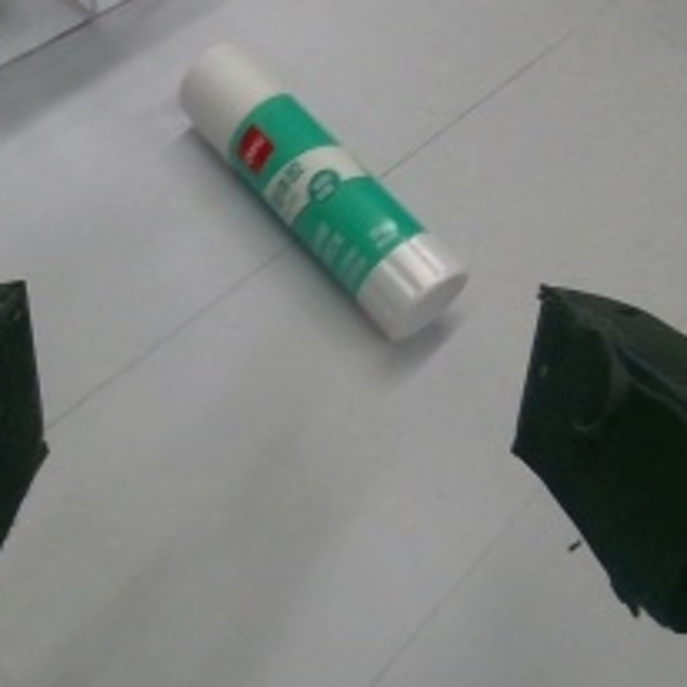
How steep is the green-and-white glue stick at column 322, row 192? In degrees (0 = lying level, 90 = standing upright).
0 deg
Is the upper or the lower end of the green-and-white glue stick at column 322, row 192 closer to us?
Lower
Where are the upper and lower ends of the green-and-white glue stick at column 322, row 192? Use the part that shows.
column 196, row 65 and column 441, row 312
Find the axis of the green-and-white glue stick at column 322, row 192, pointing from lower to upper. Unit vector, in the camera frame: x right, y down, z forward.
(-0.64, -0.71, 0.28)
